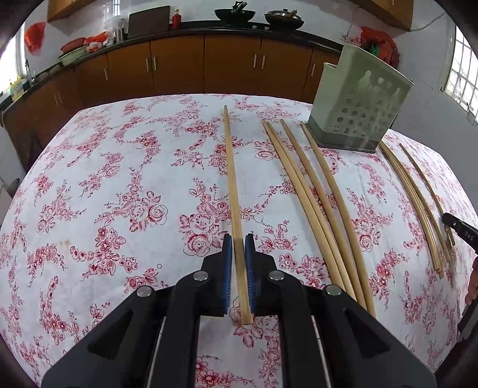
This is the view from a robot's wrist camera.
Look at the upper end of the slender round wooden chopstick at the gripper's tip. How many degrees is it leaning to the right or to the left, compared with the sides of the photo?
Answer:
6° to the left.
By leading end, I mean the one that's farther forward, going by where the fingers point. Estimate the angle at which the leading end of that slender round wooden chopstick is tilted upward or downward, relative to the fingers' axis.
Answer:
37° upward.
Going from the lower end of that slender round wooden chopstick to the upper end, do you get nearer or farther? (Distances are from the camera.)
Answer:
Farther.
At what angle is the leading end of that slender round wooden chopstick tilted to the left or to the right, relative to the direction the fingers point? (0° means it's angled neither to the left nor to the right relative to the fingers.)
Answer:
6° to the left.
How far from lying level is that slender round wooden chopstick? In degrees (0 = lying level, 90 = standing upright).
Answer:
0°.
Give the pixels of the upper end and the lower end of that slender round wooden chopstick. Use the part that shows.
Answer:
(225, 105) and (246, 324)
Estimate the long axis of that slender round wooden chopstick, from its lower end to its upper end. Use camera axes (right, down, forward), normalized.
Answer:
(-0.09, -0.79, 0.61)
